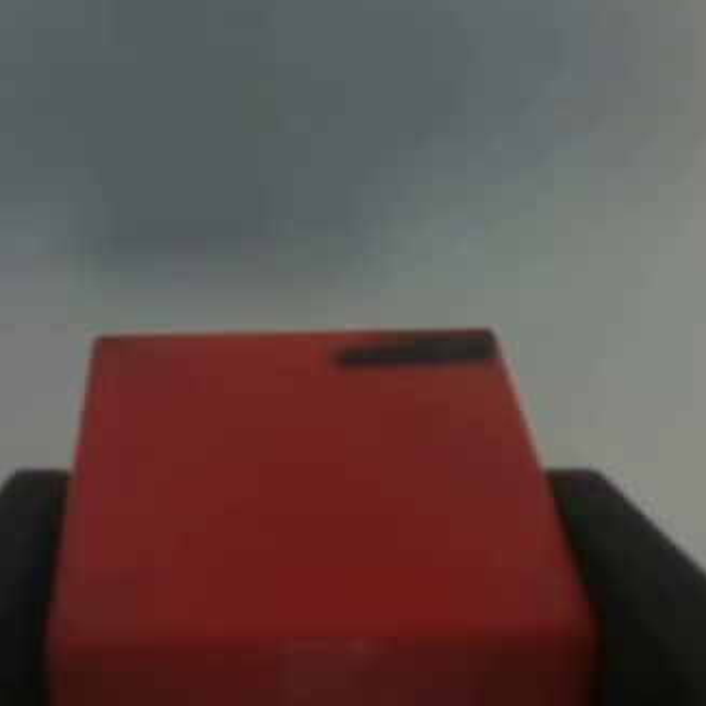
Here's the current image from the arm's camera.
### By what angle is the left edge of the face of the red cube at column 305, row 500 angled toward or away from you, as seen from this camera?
Toward me by 2 deg.

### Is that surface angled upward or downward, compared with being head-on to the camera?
Upward.

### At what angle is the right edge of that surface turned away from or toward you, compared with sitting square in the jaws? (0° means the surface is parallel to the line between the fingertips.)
Away from me by 1 deg.

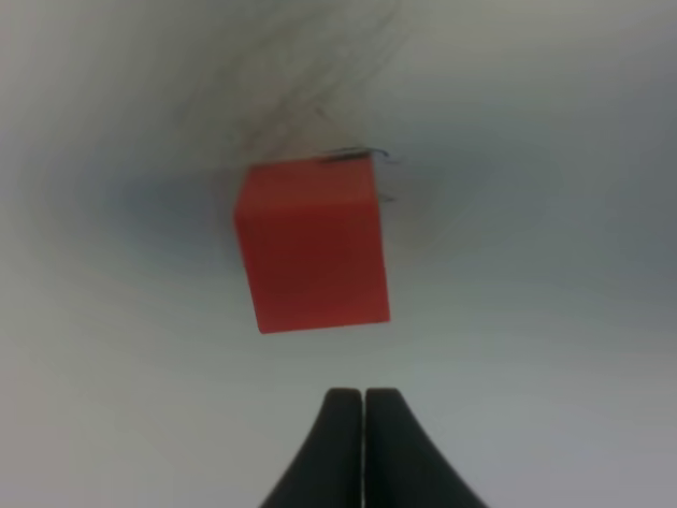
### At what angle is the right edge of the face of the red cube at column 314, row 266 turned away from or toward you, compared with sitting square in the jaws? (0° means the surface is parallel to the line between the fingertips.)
0 deg.

